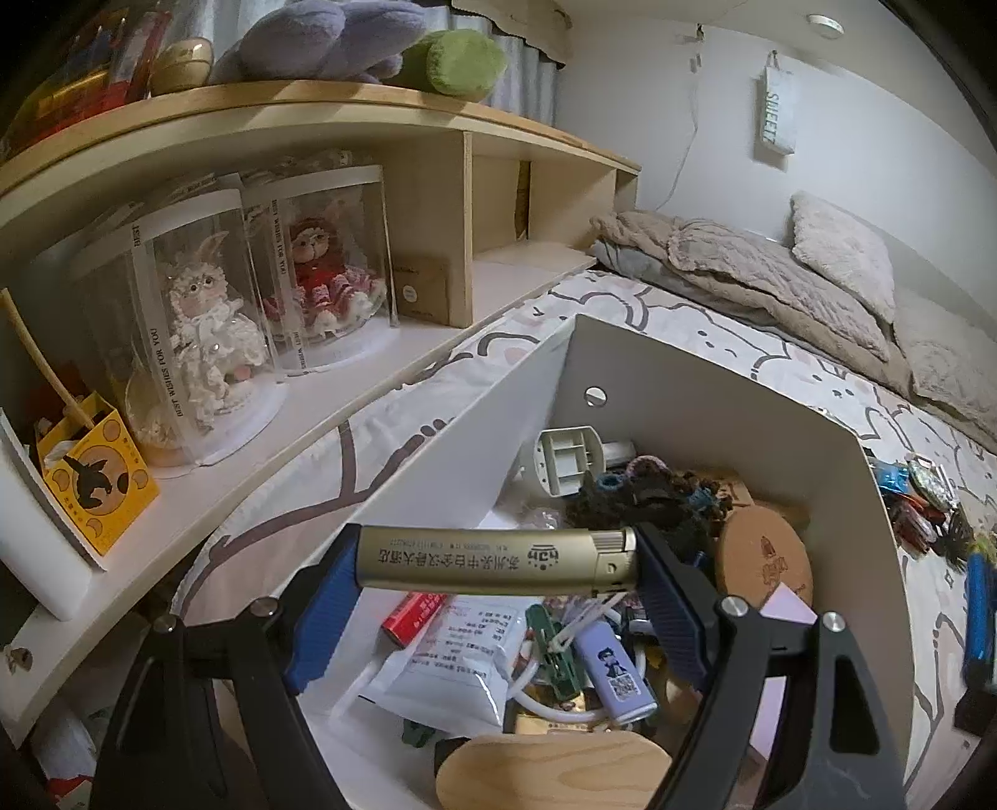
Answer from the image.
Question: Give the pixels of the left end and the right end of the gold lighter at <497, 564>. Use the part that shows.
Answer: <357, 554> and <637, 561>

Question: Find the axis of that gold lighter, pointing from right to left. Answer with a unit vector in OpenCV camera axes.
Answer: (-1.00, 0.00, 0.05)

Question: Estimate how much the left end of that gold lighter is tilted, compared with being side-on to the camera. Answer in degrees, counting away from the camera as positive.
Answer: 3

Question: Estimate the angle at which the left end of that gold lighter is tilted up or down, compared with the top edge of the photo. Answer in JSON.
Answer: {"direction": "up", "degrees": 2}

